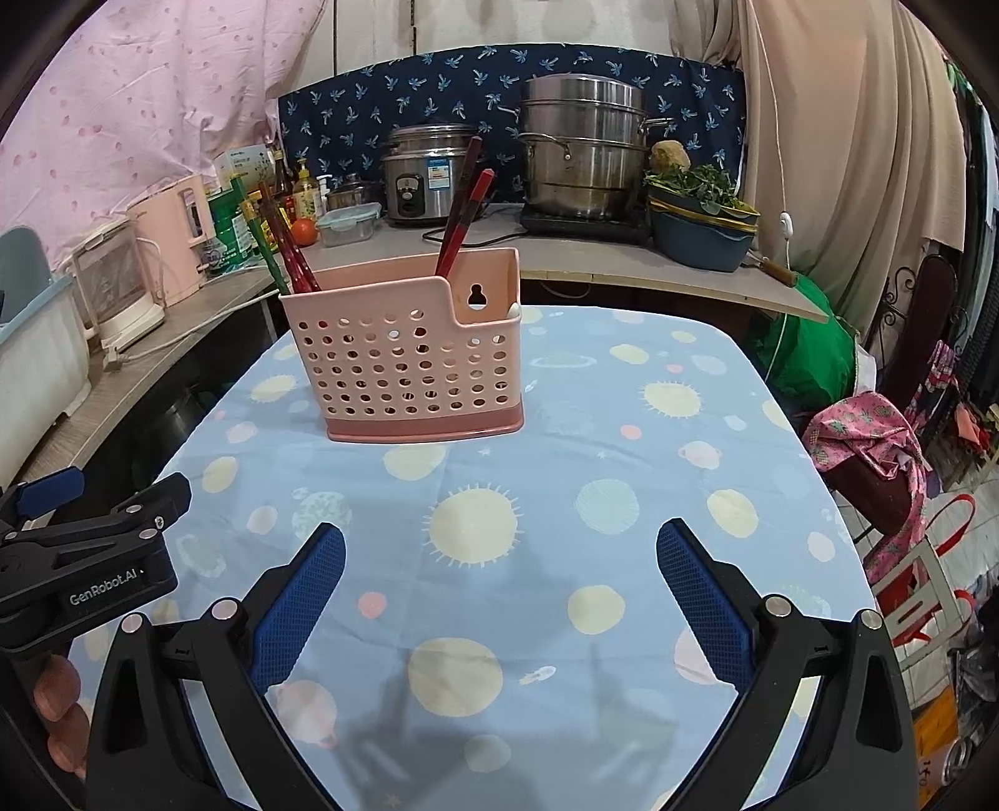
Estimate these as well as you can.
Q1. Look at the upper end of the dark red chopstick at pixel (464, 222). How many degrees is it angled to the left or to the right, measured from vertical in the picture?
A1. To the right by 25°.

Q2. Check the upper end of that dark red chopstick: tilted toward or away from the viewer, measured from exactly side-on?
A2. Toward the viewer.

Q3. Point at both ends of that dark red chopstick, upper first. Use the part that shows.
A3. (490, 169) and (440, 276)

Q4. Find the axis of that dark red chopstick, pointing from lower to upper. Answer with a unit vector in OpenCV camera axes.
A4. x=0.43, y=-0.65, z=-0.62

